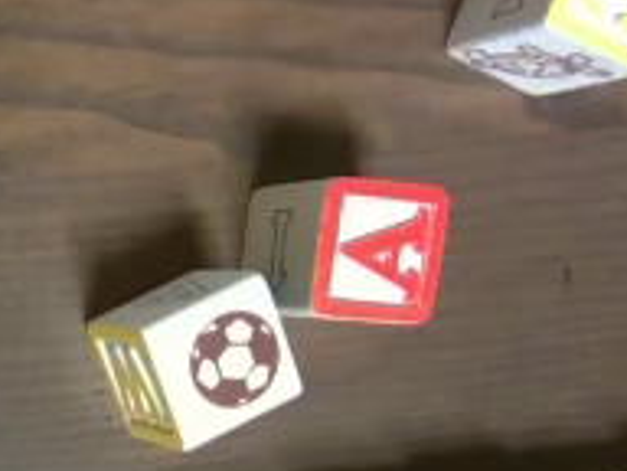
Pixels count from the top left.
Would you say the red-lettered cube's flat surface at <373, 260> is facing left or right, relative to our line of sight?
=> right
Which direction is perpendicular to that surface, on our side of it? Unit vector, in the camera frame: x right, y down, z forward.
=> x=0.53, y=-0.02, z=-0.84
